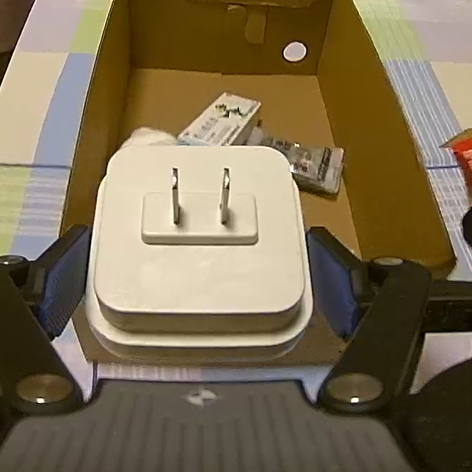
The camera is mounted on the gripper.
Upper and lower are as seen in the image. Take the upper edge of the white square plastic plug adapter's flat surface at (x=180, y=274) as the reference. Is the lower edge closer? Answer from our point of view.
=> yes
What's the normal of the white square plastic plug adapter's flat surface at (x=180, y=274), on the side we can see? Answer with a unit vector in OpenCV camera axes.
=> x=0.07, y=-0.58, z=-0.81
